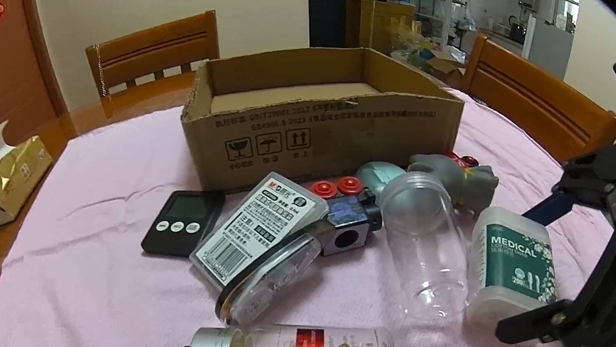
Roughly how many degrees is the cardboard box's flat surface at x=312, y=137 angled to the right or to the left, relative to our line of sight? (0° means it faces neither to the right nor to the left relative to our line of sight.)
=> to the right by 16 degrees
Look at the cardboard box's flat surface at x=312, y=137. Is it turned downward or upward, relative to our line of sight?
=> downward
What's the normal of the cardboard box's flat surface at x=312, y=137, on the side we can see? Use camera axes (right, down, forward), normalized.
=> x=0.24, y=0.55, z=-0.80
